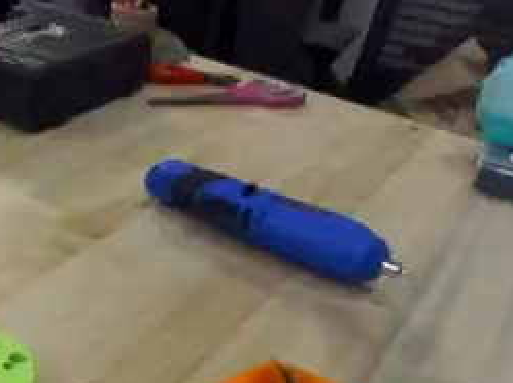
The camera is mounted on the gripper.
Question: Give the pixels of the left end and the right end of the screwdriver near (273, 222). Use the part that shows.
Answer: (148, 170) and (404, 276)

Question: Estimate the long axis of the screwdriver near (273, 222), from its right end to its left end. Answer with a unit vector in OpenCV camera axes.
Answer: x=-0.86, y=-0.36, z=0.35

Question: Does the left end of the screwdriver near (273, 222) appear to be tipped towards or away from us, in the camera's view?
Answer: Away.

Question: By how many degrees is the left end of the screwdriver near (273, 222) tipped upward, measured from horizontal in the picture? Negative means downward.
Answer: 22

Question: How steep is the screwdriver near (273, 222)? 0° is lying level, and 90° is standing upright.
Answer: 0 degrees.

